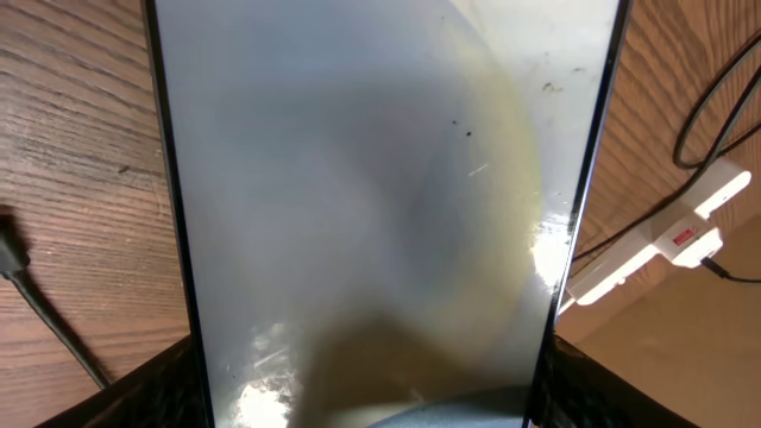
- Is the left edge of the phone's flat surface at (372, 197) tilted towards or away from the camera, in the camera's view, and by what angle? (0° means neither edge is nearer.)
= 2° towards the camera.
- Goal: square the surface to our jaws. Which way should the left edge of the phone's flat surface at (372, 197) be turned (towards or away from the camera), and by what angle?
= Turn it 4° away from the camera.
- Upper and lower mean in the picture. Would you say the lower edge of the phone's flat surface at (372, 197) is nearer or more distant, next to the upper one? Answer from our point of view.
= More distant.
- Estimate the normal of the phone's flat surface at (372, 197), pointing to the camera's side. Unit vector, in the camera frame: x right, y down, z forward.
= x=0.06, y=0.33, z=-0.94
